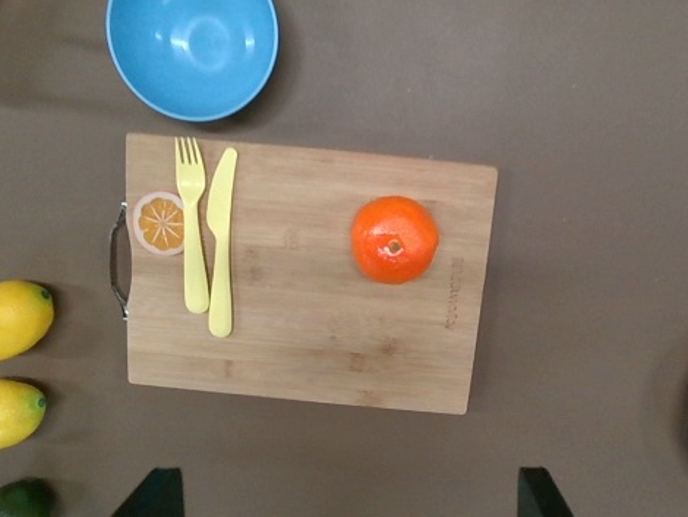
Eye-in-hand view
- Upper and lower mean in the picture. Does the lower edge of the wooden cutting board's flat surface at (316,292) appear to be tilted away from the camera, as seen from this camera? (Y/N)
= Y
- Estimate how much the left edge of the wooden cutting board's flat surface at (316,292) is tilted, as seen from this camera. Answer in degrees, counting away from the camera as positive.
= 8
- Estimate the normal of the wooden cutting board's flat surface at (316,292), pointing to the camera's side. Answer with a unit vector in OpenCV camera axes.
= x=-0.09, y=0.20, z=-0.98
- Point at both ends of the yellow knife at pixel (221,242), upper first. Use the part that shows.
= (221,147) and (221,336)
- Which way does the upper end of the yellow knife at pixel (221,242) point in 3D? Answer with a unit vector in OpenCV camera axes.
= x=0.05, y=-0.98, z=-0.19
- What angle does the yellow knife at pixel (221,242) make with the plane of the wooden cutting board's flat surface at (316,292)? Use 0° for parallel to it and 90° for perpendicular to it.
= 1 degree
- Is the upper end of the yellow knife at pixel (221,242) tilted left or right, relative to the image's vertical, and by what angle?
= 0 degrees
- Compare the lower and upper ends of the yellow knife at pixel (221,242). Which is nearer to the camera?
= the upper end
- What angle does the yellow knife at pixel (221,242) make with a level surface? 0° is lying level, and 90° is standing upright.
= 0 degrees
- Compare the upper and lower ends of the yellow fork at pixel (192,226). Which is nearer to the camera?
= the upper end
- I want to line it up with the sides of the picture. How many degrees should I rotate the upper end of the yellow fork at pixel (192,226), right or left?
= turn it right by 3 degrees
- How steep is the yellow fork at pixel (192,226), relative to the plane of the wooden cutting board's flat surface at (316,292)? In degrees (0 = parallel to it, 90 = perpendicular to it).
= 0 degrees
